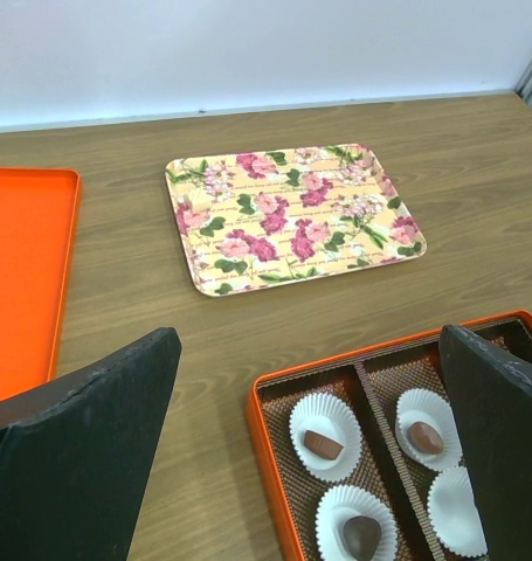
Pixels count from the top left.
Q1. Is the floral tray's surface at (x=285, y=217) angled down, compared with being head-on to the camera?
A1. no

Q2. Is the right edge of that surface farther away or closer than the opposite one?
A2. farther away

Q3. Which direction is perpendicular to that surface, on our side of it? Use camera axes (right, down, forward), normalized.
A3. (0.12, -0.55, -0.82)

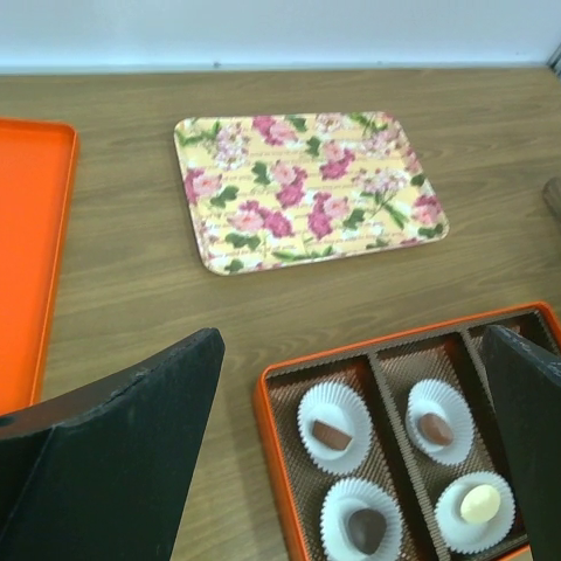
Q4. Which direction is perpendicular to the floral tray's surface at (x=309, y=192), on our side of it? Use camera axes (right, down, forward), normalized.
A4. (0.14, -0.47, -0.87)

